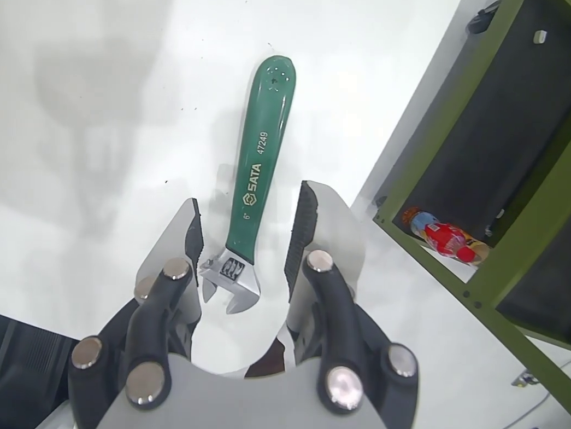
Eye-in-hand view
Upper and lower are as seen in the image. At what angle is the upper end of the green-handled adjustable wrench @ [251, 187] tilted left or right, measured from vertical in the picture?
12° right.
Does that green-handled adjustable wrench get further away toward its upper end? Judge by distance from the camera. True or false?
False.
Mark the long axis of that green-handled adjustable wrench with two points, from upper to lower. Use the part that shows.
[278, 55] and [224, 313]
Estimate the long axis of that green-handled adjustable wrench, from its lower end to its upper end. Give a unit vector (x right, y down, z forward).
x=0.25, y=-0.89, z=-0.39
